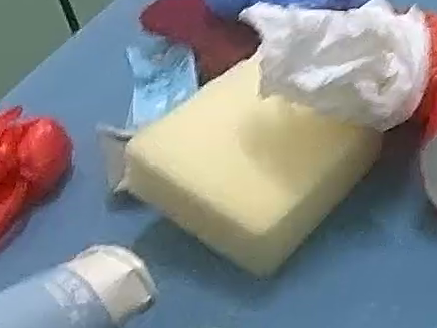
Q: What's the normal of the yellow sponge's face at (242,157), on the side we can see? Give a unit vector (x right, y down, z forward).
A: (-0.12, -0.64, -0.76)
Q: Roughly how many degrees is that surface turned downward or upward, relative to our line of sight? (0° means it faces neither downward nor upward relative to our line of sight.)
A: 41 degrees up
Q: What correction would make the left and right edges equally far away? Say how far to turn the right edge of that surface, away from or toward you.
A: turn it 7 degrees away from me
